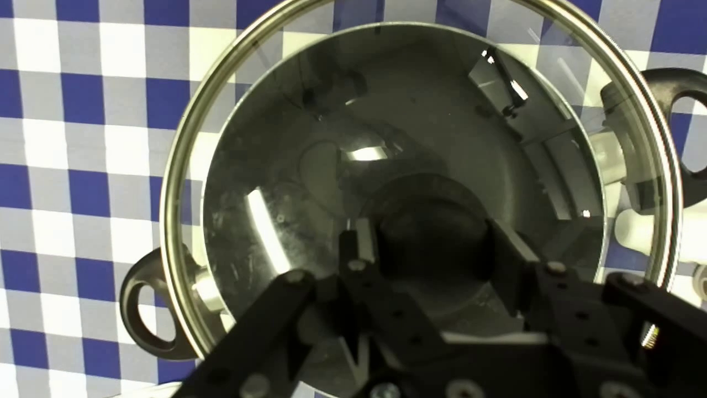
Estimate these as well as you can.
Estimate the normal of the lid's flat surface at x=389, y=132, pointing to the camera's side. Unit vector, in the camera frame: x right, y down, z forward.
(-0.01, 0.11, -0.99)

